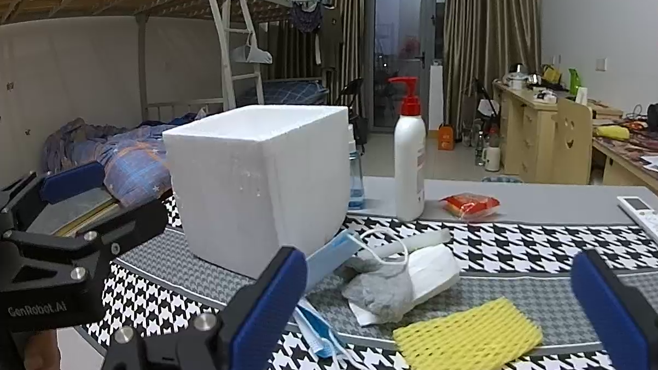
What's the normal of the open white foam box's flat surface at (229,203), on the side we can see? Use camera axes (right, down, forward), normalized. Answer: x=-0.45, y=0.35, z=-0.82
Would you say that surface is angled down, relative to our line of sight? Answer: Yes
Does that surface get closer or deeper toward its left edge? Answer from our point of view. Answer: Deeper
